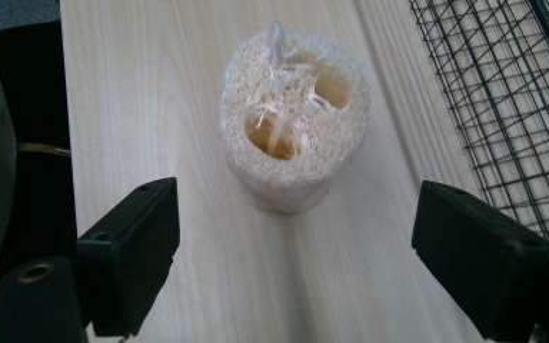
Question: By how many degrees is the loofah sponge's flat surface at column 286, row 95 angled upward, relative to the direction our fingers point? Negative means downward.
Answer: 21

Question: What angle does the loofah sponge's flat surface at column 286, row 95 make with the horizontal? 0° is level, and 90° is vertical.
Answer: 10°

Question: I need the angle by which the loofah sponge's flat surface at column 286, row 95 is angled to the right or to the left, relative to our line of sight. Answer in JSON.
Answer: {"direction": "right", "degrees": 4}

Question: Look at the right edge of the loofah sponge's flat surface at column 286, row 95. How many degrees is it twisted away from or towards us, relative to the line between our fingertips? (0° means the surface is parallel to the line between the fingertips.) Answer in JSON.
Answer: {"direction": "none", "degrees": 0}

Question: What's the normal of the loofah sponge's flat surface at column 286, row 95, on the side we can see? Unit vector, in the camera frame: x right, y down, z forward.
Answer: (0.03, -0.05, -1.00)

